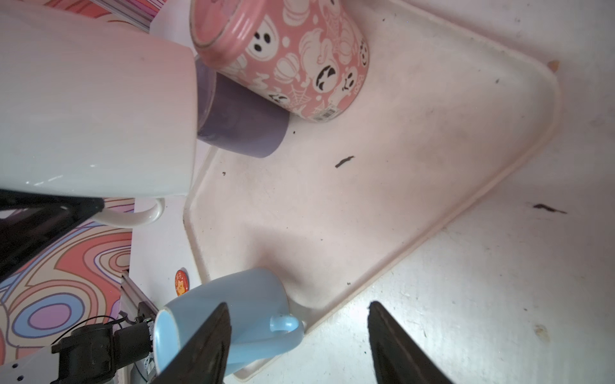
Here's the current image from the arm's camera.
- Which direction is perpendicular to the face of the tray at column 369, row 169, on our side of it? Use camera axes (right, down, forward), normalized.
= [-0.60, -0.07, -0.80]
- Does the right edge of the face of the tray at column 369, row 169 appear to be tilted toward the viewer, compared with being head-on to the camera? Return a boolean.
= true
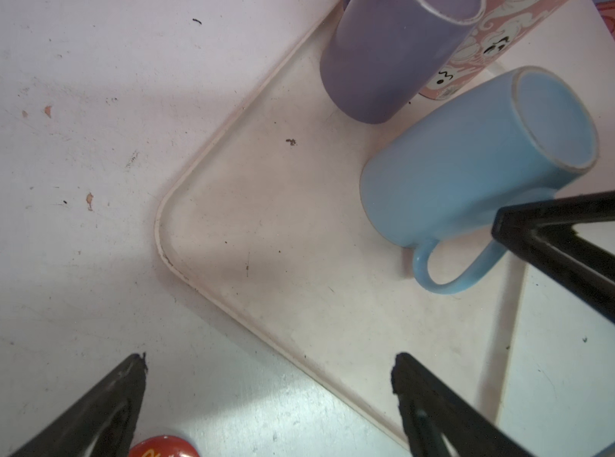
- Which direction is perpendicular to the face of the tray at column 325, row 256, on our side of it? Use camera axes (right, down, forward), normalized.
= [0.40, -0.26, -0.88]
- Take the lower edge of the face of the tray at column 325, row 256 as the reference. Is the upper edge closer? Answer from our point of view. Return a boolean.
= false
